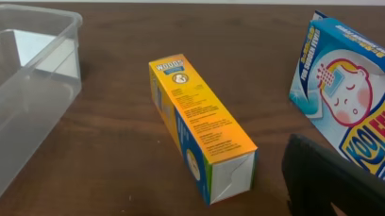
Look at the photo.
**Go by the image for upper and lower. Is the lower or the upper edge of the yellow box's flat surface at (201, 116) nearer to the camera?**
the lower edge

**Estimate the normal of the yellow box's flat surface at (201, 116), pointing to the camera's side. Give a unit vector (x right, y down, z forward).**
(0.02, -0.72, -0.69)

